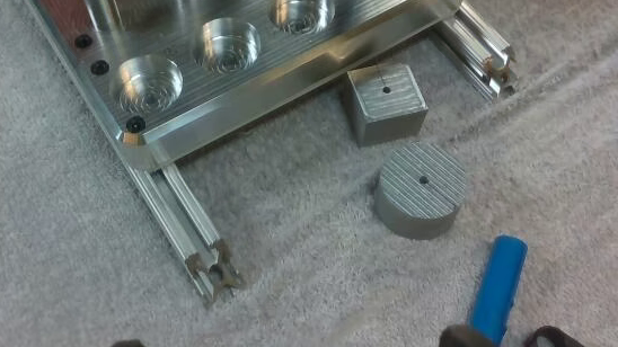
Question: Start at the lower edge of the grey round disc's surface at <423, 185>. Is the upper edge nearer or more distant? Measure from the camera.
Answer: more distant

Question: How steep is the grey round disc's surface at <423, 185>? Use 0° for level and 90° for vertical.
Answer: 0°

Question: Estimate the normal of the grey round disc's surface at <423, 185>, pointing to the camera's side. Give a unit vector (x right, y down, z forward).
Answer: [0.04, -0.48, -0.88]

